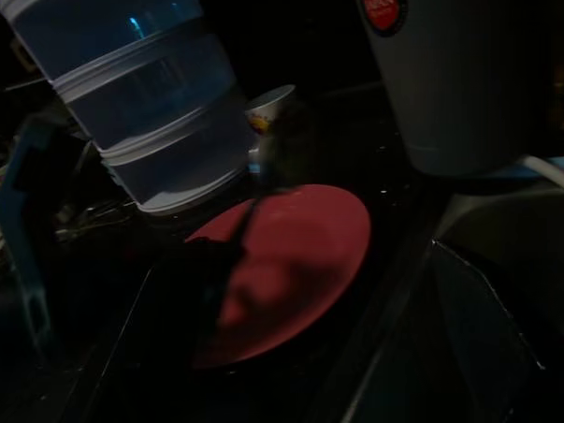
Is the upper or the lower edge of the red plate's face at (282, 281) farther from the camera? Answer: upper
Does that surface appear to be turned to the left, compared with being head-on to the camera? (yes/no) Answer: yes
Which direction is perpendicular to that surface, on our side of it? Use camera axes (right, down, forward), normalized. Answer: (-0.41, -0.79, -0.46)
